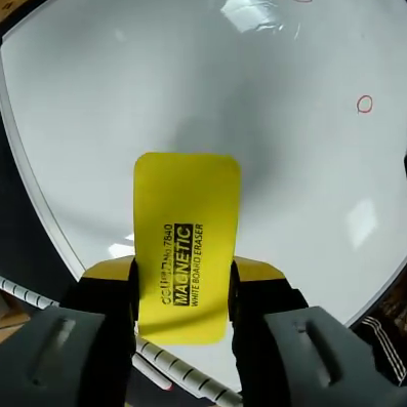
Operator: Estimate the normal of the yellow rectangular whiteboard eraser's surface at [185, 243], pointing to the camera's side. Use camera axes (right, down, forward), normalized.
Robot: [0.13, 0.11, -0.99]
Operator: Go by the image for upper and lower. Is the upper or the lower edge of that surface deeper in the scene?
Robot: the lower edge
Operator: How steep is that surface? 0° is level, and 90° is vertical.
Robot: 3°
